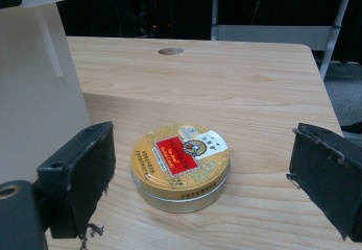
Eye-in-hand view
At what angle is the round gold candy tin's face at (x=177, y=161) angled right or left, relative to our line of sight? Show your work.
Normal (right, down, forward): x=-0.04, y=-0.81, z=-0.58
Result: Left by 4°.

